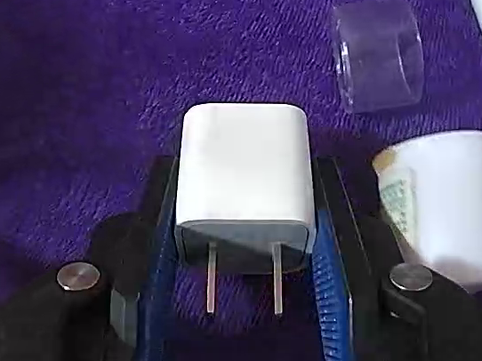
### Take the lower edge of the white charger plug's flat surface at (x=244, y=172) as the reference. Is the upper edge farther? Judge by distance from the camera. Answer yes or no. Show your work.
Normal (right, down, forward): [-0.02, -0.48, -0.88]
Result: yes

